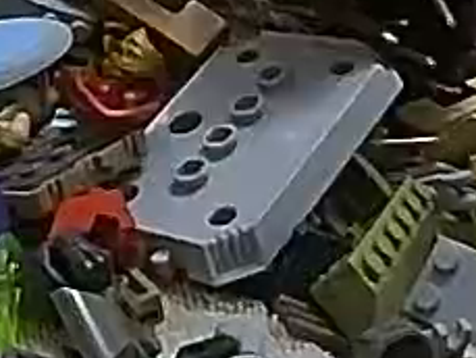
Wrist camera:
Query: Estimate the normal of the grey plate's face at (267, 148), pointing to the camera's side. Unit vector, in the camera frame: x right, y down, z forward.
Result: [-0.28, -0.76, -0.58]
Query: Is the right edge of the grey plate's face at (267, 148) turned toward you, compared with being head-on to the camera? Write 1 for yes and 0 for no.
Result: 1
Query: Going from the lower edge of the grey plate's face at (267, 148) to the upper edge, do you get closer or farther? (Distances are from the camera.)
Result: Farther
